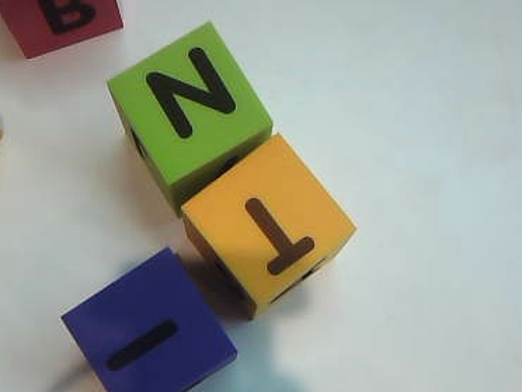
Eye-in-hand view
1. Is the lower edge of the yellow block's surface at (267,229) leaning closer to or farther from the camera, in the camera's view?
Closer
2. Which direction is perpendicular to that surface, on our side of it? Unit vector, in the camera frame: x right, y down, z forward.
x=0.05, y=-0.30, z=-0.95
